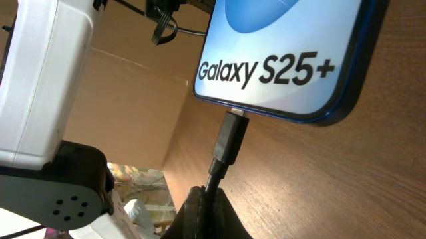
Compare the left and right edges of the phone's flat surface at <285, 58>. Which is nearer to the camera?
Right
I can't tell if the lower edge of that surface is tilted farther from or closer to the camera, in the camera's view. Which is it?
Closer
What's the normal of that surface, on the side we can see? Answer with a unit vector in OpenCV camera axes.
[-0.79, -0.21, -0.57]
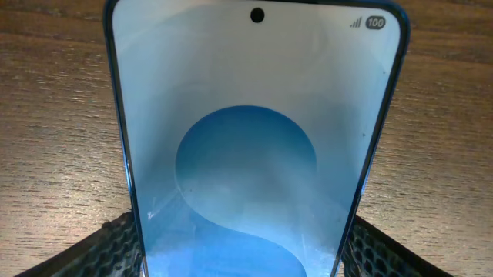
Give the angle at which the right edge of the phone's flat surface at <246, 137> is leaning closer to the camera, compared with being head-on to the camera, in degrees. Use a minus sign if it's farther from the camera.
1
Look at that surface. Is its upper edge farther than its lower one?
No
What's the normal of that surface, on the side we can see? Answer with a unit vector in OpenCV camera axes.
[-0.02, 0.39, -0.92]
